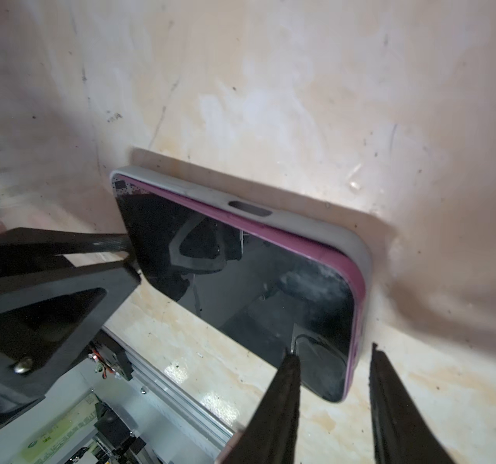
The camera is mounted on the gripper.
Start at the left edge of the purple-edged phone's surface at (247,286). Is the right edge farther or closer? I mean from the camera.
closer

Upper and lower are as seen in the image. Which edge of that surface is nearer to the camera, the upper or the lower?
upper

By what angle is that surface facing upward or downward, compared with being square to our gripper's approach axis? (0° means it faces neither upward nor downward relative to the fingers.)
down by 2 degrees

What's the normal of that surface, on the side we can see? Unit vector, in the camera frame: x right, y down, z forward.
x=-0.69, y=0.44, z=-0.58

